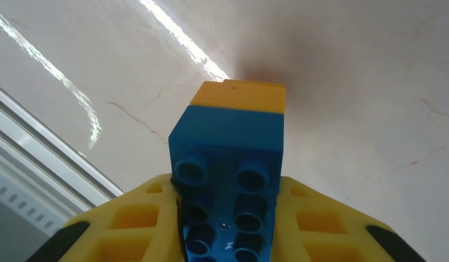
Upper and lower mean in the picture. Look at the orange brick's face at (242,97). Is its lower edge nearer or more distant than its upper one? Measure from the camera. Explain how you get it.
Normal (right, down, forward): (0.00, -0.82, -0.57)
Result: nearer

